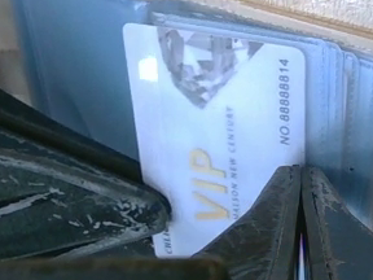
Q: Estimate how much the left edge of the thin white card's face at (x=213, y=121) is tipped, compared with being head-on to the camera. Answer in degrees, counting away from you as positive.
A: 34
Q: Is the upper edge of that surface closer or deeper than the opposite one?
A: Closer
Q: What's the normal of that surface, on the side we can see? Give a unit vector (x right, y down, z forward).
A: (-0.54, 0.43, -0.72)
